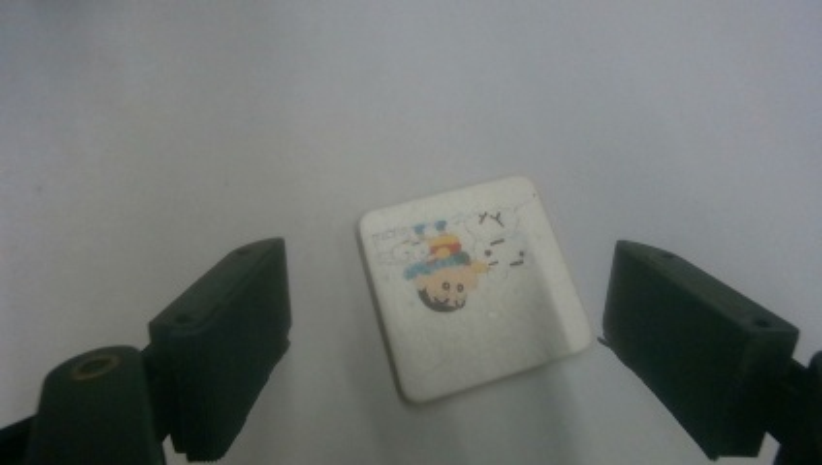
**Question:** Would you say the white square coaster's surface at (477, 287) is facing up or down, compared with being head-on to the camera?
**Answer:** up

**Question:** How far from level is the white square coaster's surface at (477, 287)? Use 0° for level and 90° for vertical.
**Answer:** 2°

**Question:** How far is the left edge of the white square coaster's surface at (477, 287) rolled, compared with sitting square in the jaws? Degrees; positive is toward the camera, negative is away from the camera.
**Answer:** 1

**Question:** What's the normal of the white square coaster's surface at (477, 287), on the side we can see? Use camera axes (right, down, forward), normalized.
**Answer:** [0.02, -0.29, -0.96]

